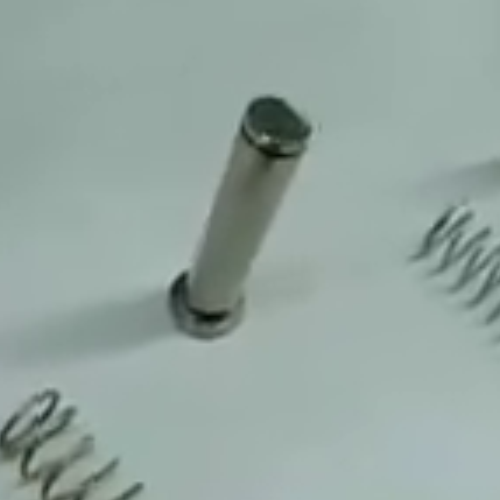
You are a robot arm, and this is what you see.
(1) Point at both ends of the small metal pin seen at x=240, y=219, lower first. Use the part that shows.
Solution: x=192, y=336 and x=286, y=101
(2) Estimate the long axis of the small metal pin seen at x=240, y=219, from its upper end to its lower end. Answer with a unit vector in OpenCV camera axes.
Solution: [-0.26, 0.58, 0.77]
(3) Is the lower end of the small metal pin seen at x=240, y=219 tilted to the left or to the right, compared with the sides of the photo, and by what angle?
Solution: 22 deg to the left
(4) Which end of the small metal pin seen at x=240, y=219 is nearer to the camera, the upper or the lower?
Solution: the upper end
